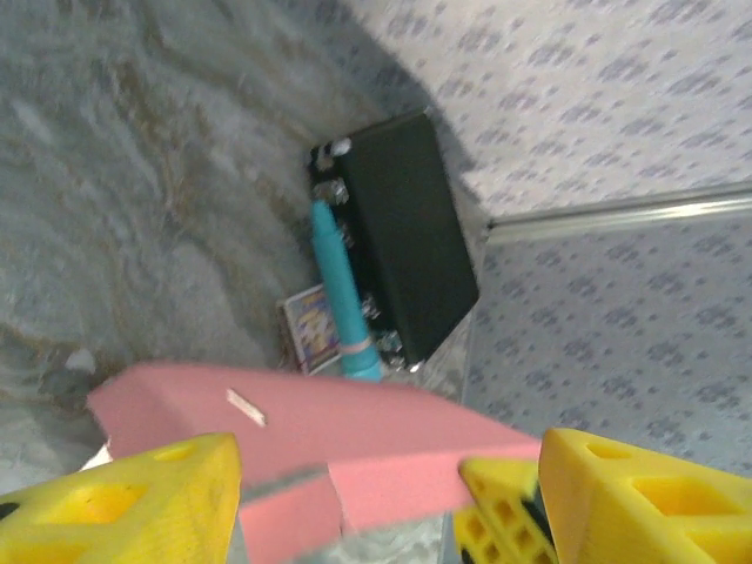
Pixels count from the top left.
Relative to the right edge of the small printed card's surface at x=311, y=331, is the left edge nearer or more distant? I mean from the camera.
nearer
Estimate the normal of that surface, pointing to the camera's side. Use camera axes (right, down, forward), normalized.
x=0.76, y=-0.05, z=-0.65
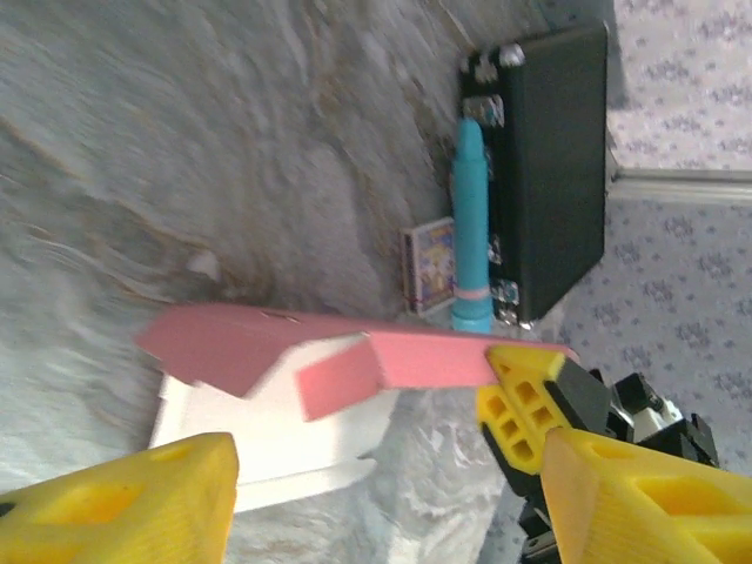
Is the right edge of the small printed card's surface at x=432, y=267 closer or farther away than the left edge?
farther away
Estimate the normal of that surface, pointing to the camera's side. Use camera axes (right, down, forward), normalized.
x=0.68, y=0.19, z=-0.71
